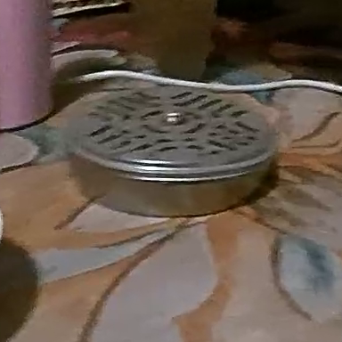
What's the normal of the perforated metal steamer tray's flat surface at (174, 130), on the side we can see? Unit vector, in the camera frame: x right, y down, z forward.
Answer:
(0.07, -0.86, -0.50)
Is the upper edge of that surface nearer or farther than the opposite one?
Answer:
Farther
